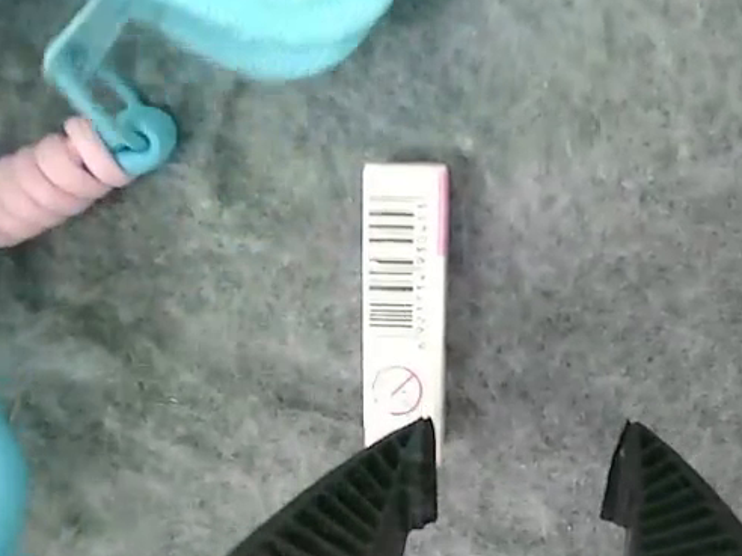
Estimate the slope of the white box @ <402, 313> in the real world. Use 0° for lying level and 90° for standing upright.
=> 1 degree
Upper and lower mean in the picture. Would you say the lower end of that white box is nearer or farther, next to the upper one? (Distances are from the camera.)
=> farther
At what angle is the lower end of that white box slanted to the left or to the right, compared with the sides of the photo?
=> left by 2 degrees
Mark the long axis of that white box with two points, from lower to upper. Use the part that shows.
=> <396, 463> and <408, 161>
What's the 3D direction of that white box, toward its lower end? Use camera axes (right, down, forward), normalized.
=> x=-0.04, y=1.00, z=0.09
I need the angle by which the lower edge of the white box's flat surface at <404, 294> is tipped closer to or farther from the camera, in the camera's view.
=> farther by 6 degrees
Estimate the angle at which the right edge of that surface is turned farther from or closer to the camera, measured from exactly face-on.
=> closer by 8 degrees
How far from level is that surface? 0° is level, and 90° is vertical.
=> 2 degrees
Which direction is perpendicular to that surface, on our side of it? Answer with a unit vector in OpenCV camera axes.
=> x=-0.18, y=0.08, z=-0.98
